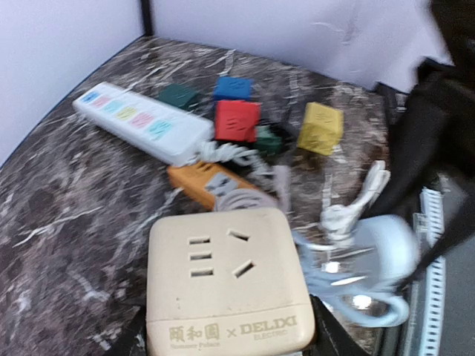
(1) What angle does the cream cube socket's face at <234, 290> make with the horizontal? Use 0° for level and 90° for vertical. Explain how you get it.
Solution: Normal (right, down, forward): [0.01, -0.70, -0.72]
Up: [0.07, -0.57, -0.82]
Result: 10 degrees
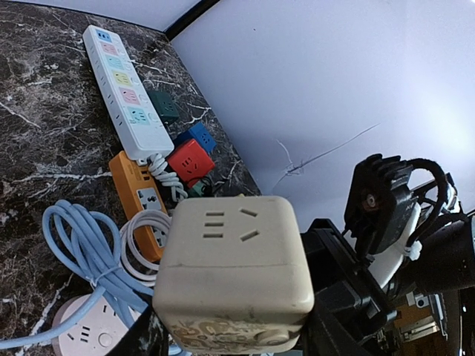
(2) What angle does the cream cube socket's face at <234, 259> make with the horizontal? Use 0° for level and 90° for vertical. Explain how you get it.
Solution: Normal (right, down, forward): [0.00, -0.85, -0.53]
Up: [0.80, -0.43, -0.43]
Result: 54 degrees
